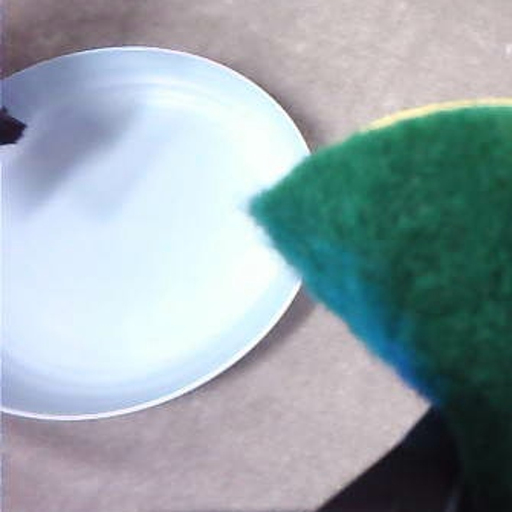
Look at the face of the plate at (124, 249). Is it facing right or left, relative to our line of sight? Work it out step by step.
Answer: Normal (right, down, forward): (-0.20, -0.36, -0.91)
Result: left
